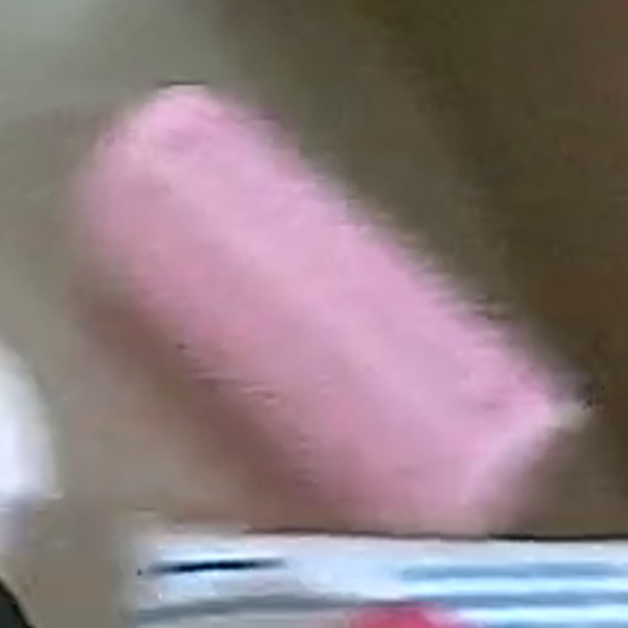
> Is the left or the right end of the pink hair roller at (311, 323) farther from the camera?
left
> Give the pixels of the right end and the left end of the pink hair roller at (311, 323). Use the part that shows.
(508, 518) and (106, 133)
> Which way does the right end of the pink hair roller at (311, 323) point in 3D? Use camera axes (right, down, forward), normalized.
x=0.69, y=0.61, z=-0.38
